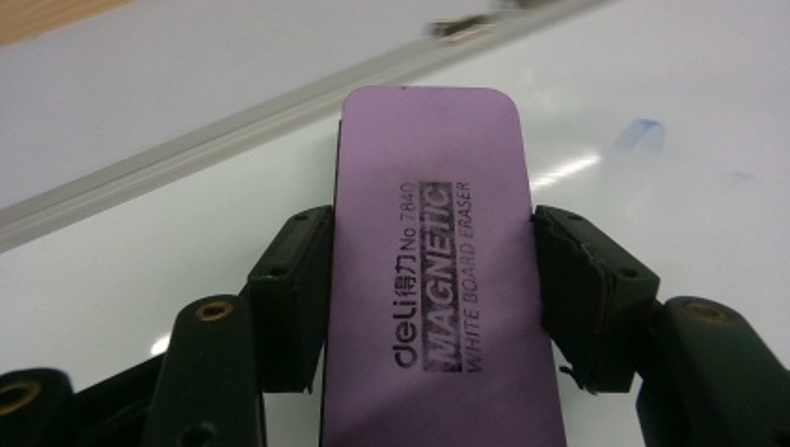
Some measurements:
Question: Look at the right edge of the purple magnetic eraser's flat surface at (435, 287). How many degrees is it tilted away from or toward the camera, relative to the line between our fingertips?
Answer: 2° away

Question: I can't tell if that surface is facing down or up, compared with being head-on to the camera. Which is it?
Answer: Up

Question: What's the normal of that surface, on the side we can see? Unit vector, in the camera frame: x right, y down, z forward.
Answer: [0.03, -0.40, -0.91]

